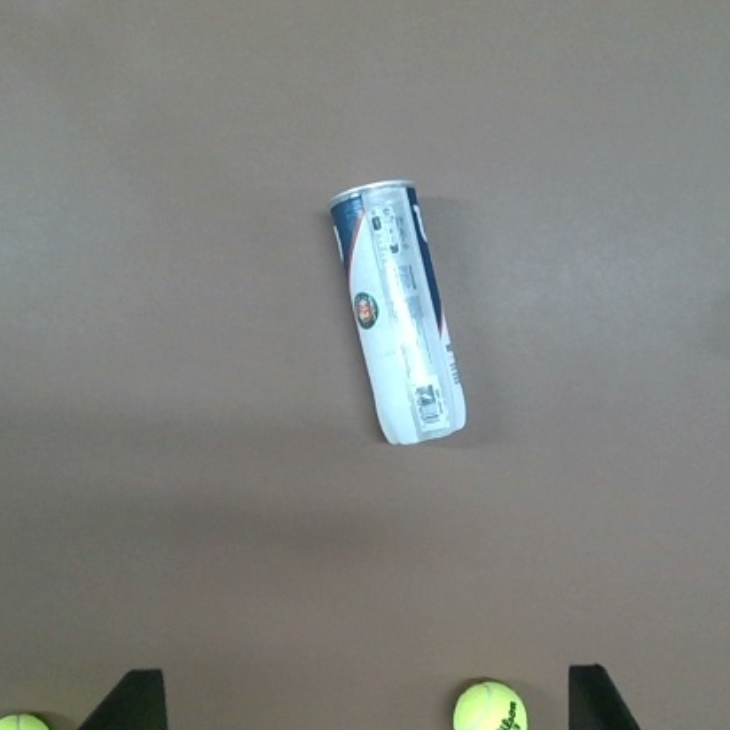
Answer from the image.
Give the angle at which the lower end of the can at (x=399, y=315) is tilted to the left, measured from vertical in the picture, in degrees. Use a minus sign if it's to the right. -13
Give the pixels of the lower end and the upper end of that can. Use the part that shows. (x=429, y=439) and (x=368, y=185)
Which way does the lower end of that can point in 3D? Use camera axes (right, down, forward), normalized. [0.24, 0.97, 0.01]
